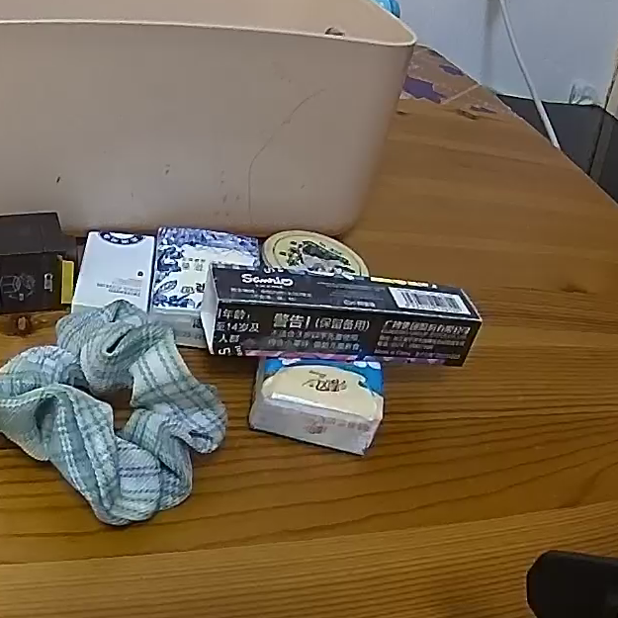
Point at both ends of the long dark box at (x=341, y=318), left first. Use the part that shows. (x=202, y=307) and (x=479, y=333)
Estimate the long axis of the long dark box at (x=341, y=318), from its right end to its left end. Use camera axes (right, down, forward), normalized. [-0.94, -0.07, -0.35]
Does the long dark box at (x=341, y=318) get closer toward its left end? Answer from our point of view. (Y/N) Y
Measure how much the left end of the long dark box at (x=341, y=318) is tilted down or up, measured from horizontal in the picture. 5 deg up
